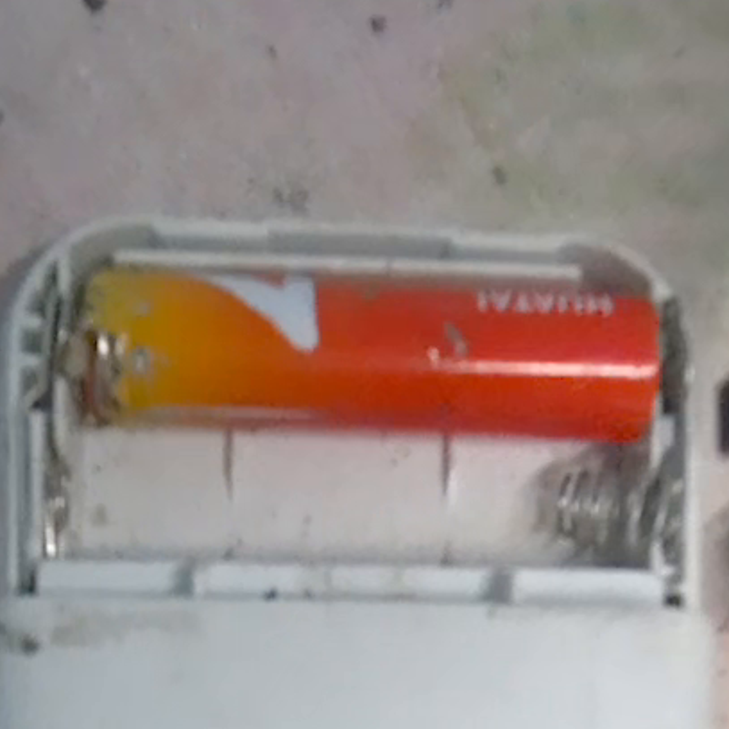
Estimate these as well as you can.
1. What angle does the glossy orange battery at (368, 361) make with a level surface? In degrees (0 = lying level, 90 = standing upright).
0 degrees
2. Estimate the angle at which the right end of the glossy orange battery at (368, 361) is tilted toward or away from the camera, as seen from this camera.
away from the camera by 4 degrees
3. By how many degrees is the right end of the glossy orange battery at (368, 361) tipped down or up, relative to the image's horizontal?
down by 2 degrees
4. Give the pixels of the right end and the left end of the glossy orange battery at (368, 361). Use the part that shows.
(662, 374) and (74, 350)
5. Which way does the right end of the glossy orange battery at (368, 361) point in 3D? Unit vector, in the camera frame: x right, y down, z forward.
[1.00, 0.04, 0.06]
